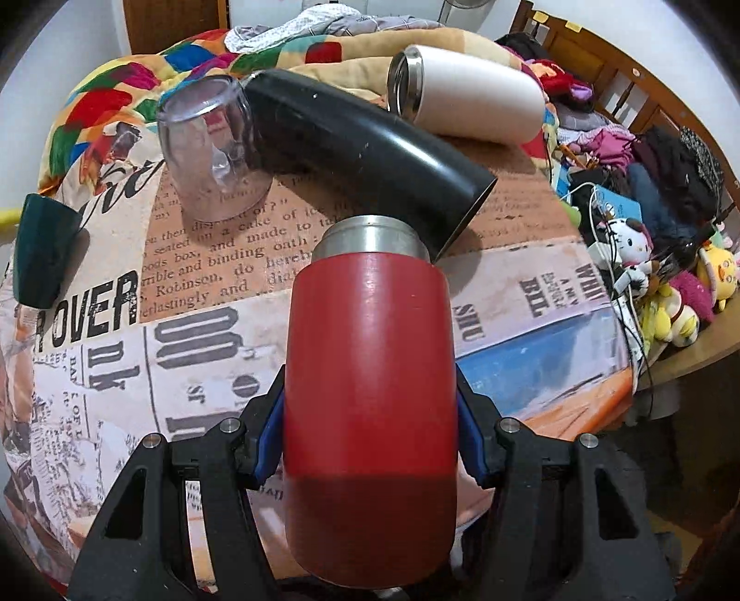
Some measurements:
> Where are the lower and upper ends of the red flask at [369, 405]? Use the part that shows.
[376, 588] and [364, 216]
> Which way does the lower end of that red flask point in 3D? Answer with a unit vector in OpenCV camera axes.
(0.03, 0.94, -0.34)
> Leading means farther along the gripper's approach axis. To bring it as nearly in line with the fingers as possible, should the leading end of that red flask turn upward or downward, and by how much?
Turn it downward by 54°.
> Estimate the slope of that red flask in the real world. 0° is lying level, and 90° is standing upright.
1°.
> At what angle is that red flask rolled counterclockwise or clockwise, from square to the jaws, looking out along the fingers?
Counterclockwise by 2°.
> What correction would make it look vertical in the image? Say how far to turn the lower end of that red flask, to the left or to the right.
Turn it to the left by 2°.
